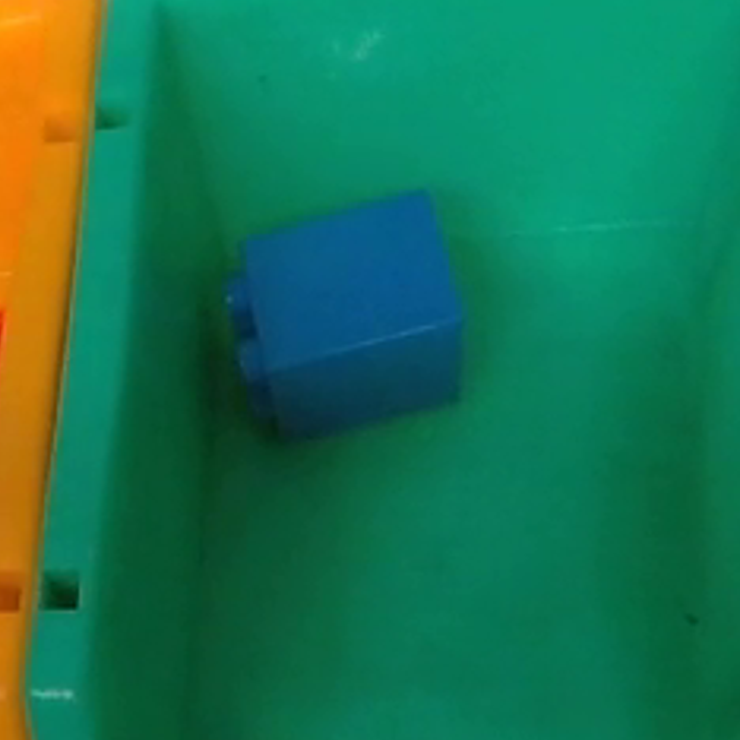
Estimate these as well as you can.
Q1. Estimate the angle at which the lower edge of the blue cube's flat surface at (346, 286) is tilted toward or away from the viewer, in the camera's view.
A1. 33° toward.

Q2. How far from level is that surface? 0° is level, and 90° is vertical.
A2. 1°.

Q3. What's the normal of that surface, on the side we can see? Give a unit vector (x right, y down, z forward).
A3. [-0.05, -0.49, -0.87]

